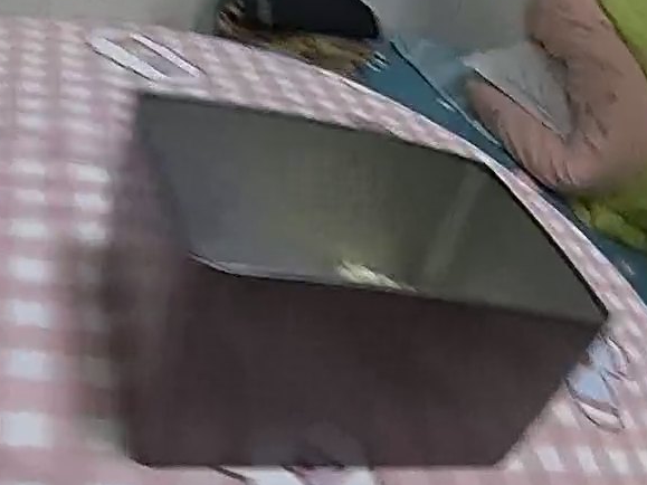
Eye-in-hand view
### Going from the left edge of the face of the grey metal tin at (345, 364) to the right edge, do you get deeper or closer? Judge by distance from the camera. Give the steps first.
Normal (right, down, forward): [0.33, 0.59, -0.74]
Result: Deeper

